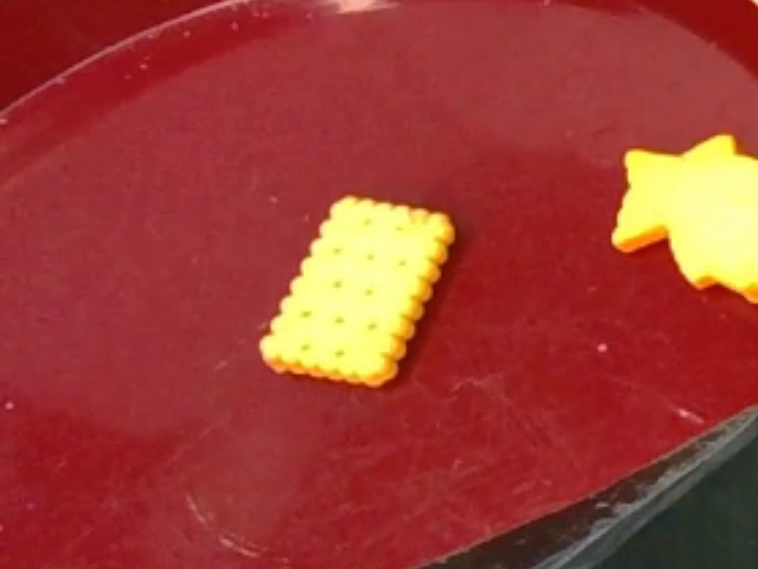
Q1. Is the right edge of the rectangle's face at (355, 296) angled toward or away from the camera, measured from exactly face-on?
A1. toward

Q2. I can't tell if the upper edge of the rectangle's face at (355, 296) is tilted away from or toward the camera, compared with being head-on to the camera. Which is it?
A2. away

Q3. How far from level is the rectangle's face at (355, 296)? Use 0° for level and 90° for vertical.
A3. 1°

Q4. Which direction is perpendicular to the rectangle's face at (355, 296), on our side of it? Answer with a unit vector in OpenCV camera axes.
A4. (-0.44, -0.39, -0.81)

